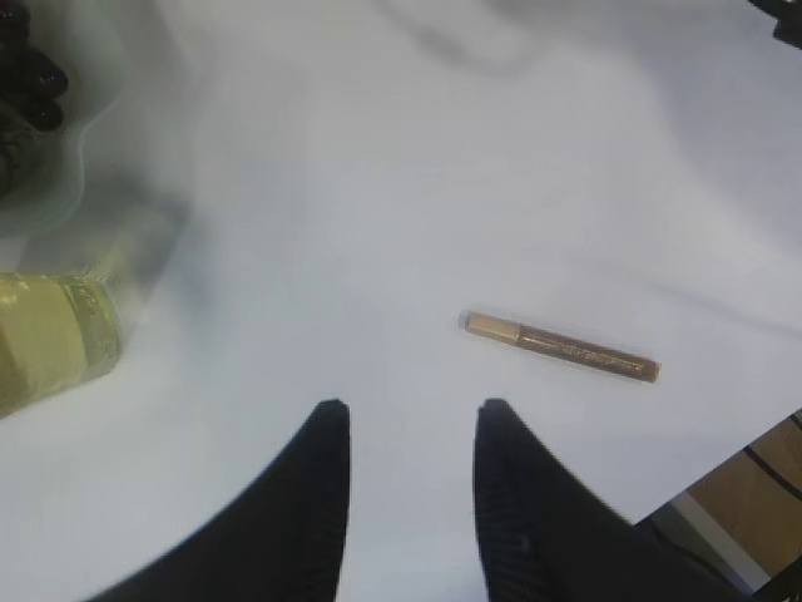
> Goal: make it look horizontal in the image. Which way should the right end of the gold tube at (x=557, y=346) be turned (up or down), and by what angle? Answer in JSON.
{"turn": "up", "degrees": 15}
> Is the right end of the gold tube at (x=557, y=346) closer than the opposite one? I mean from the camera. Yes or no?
no
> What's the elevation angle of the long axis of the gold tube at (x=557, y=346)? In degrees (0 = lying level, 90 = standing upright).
1°
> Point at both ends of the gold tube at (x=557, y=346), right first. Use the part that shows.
(x=658, y=374) and (x=465, y=320)
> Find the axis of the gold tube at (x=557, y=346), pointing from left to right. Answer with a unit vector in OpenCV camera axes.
x=0.96, y=0.26, z=0.12
